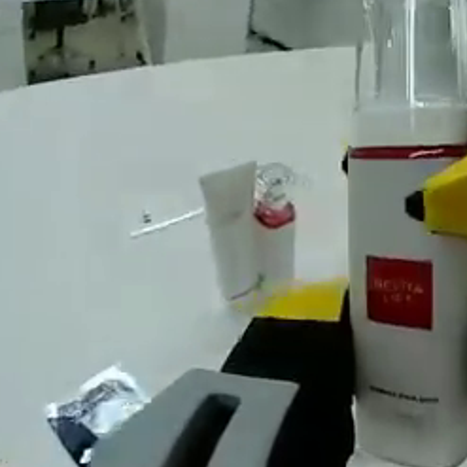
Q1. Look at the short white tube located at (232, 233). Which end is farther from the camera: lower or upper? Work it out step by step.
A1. Ends: lower (243, 304); upper (225, 162)
Axis, upper to lower (right, down, forward): (0.07, 0.80, 0.59)
Result: lower

